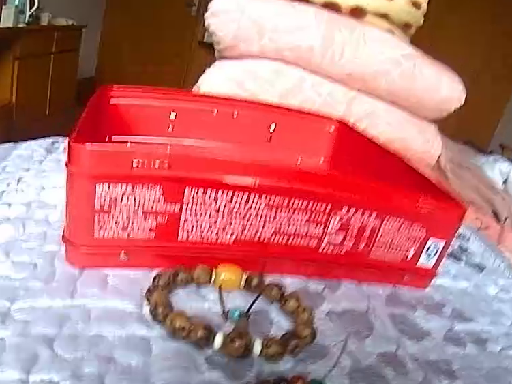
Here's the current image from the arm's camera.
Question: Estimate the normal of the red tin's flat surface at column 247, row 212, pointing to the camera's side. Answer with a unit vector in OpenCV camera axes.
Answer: (0.24, 0.38, -0.89)

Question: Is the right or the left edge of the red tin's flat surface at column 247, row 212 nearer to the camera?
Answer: Left.

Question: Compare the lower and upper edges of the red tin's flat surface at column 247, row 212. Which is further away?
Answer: Lower.

